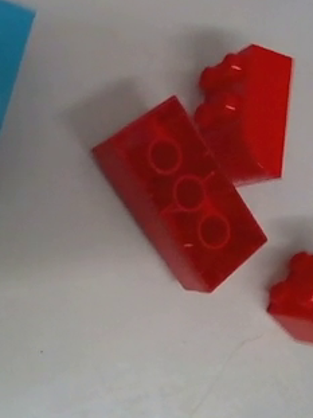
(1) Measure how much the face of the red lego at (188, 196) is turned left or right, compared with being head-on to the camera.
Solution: right by 28 deg
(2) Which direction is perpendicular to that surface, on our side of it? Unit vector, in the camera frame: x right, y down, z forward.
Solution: (0.41, -0.07, -0.91)
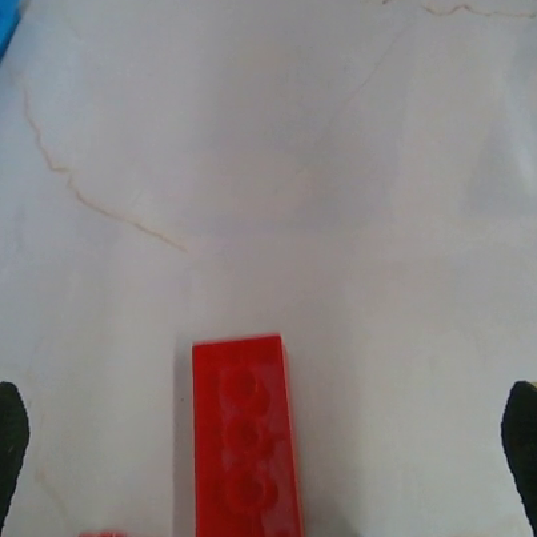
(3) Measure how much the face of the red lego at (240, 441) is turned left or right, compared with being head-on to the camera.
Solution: left by 9 deg
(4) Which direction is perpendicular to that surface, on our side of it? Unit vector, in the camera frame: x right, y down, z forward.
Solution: (-0.11, -0.36, -0.93)
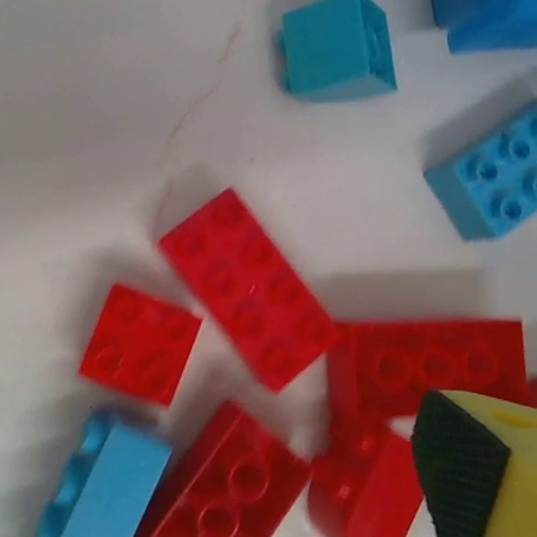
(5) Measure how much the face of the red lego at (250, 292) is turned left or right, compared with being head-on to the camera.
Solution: right by 14 deg
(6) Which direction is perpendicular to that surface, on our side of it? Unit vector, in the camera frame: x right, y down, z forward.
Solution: (0.27, 0.03, -0.96)
